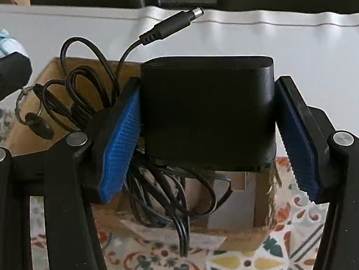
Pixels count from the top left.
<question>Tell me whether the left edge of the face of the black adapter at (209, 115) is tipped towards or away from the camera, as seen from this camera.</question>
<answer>away</answer>
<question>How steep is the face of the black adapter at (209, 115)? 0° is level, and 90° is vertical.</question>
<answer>50°</answer>
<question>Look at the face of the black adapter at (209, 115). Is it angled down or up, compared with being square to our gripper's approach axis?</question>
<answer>up</answer>
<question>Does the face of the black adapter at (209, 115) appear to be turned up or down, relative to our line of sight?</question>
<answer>down</answer>
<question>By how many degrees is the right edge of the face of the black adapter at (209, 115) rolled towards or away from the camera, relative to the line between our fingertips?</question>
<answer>10° towards</answer>
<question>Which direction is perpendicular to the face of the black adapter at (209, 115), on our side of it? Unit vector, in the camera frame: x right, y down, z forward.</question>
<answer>(-0.27, 0.37, -0.89)</answer>
